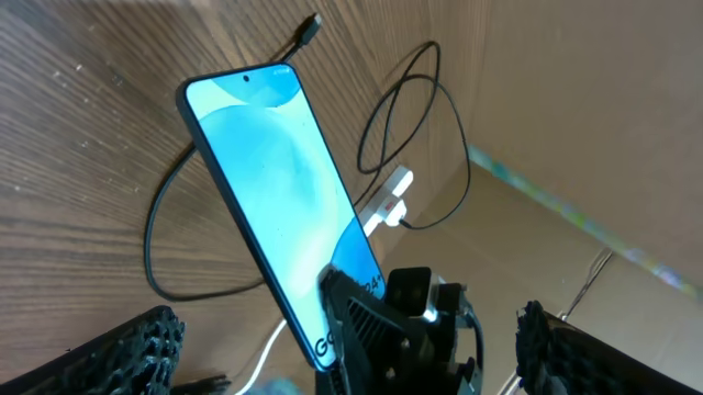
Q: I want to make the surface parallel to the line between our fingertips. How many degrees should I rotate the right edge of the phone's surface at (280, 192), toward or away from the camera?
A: turn it 47° toward the camera
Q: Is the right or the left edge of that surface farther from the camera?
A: right
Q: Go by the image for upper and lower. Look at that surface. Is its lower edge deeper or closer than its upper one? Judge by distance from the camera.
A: closer
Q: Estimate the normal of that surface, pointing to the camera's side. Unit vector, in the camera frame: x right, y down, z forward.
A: (0.74, -0.14, -0.66)
